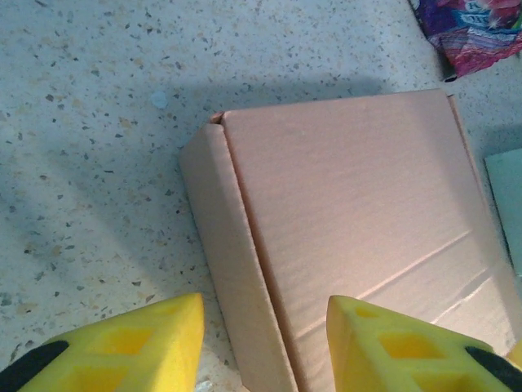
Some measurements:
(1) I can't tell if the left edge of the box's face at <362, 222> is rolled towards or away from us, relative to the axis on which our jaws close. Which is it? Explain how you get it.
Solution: Normal (right, down, forward): (0.49, -0.18, -0.85)
Line between the fingertips: (1.00, 0.00, -0.02)
Result: Towards us
